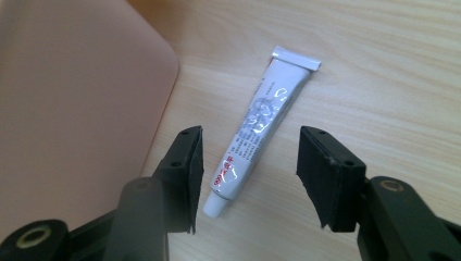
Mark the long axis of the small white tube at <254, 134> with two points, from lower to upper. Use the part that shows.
<208, 215> and <301, 52>

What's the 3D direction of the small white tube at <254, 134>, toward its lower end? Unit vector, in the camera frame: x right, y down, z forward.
(-0.50, 0.87, -0.02)

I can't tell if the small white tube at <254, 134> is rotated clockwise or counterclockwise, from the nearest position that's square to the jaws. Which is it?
Clockwise.

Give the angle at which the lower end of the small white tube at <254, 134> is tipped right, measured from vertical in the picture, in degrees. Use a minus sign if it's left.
-30

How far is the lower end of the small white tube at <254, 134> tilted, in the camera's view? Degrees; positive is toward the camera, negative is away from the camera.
4

